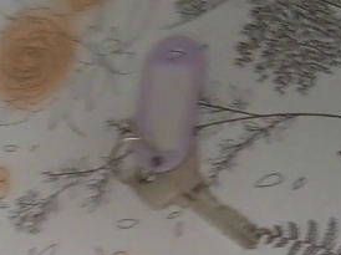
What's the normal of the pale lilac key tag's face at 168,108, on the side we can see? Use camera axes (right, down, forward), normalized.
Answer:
[-0.23, -0.30, -0.93]
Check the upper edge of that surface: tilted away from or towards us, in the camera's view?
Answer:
Away from us.
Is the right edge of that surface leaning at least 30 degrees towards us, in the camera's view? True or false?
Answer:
False.
